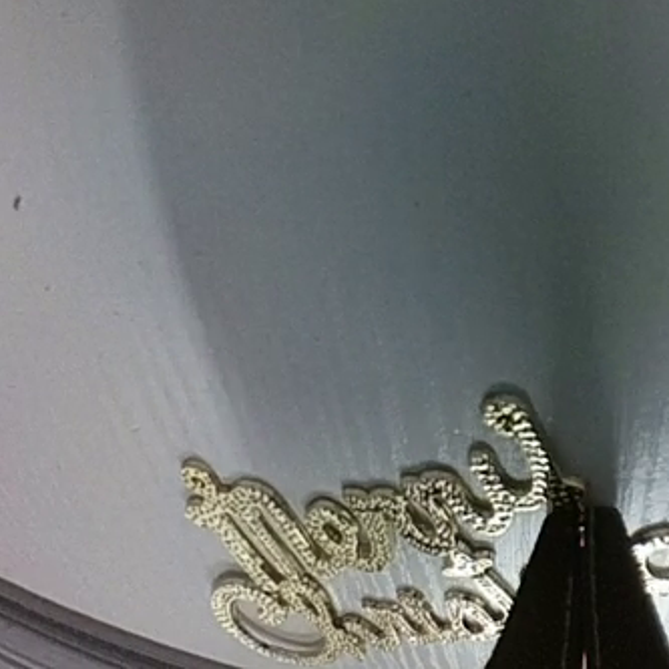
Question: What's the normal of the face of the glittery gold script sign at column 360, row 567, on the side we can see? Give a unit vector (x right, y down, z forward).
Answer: x=-0.34, y=0.60, z=-0.72

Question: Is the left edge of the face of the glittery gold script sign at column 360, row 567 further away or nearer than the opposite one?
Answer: further away

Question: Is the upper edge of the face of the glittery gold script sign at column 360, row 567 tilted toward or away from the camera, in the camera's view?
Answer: toward

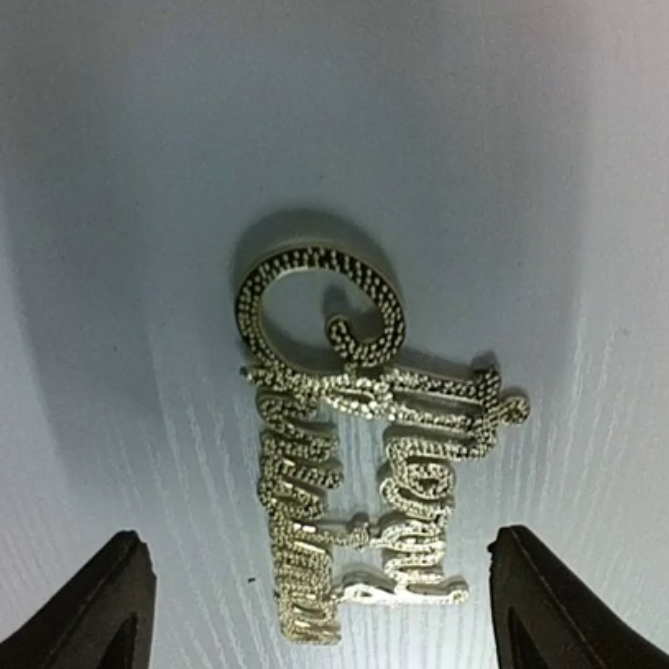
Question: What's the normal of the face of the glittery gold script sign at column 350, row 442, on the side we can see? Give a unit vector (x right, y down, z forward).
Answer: x=-0.01, y=0.40, z=-0.92

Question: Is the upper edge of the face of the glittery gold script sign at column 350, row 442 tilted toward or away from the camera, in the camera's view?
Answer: toward

